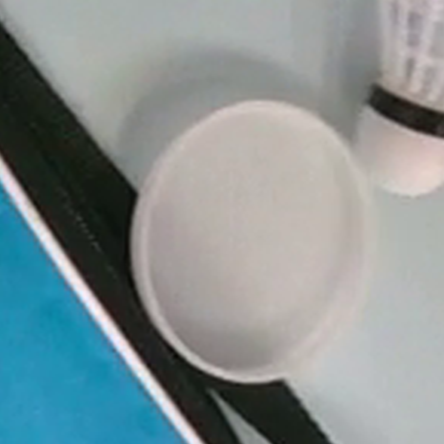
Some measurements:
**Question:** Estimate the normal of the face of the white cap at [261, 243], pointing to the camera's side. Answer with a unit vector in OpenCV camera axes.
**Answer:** x=0.45, y=0.12, z=-0.88

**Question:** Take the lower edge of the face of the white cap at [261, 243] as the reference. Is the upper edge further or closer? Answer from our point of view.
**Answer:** closer

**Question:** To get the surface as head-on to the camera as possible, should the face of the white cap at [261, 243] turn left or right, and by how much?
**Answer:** turn it left by 29°

